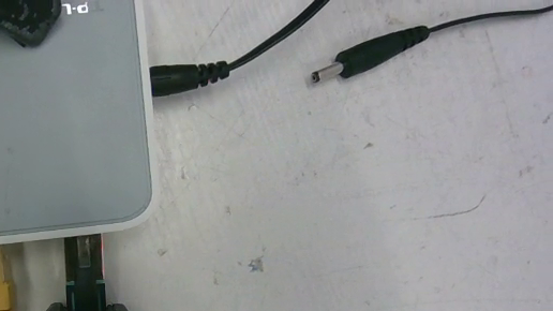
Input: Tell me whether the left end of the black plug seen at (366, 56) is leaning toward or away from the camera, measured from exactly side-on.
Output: Toward the camera.
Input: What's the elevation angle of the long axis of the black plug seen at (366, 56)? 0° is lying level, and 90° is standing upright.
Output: 7°.
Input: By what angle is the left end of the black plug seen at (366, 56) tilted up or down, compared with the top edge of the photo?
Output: 23° down.
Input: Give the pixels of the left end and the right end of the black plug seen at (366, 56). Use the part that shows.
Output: (311, 79) and (430, 29)
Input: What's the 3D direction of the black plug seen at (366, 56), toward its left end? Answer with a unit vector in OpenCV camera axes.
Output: (-0.89, 0.36, -0.27)
